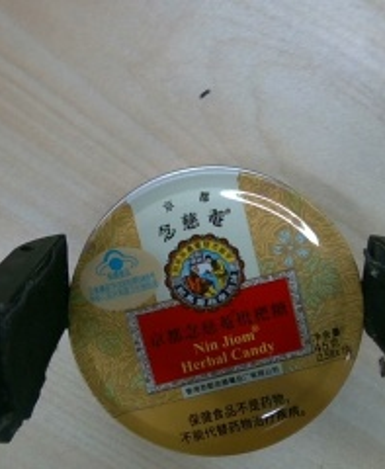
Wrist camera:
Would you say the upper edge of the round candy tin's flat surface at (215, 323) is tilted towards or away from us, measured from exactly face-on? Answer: towards
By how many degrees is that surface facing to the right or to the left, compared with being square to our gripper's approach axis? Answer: 0°
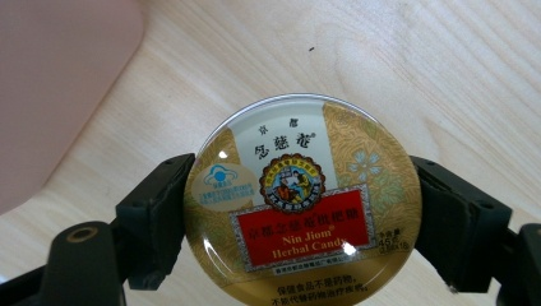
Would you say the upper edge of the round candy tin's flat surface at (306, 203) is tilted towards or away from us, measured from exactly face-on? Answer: towards
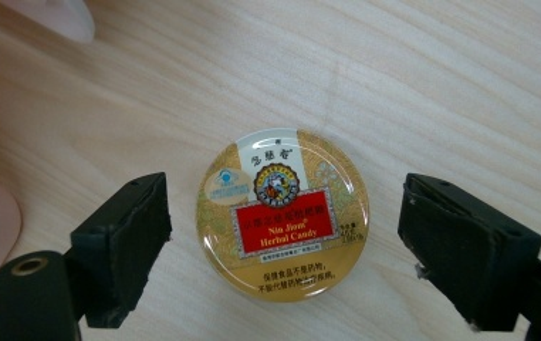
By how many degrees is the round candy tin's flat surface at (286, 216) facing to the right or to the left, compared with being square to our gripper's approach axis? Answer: left by 1°
